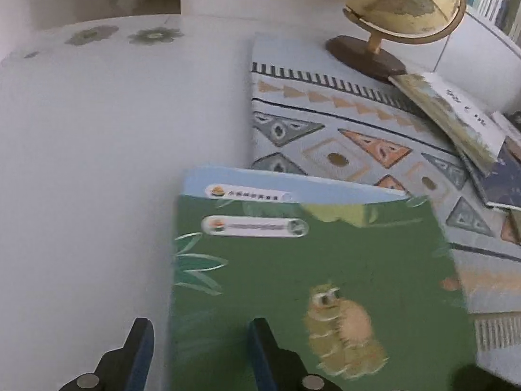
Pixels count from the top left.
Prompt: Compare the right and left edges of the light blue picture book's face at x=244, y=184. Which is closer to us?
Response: the left edge

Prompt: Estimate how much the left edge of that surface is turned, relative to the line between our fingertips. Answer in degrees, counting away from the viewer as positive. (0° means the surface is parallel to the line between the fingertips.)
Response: -2

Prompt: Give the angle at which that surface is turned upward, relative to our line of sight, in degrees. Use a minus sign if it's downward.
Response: 47

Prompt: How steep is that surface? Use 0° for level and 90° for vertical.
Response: 7°

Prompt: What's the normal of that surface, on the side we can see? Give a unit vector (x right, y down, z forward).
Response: (0.21, -0.70, -0.68)

